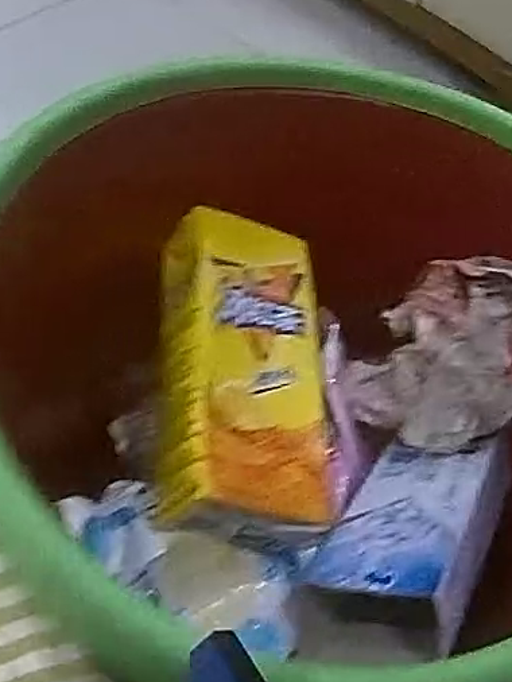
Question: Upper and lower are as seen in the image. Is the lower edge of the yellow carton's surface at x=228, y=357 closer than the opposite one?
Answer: Yes

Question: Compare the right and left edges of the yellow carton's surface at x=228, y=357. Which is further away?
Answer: The right edge

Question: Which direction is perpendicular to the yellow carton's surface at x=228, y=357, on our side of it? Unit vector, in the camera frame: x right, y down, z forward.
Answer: [0.51, -0.48, -0.72]

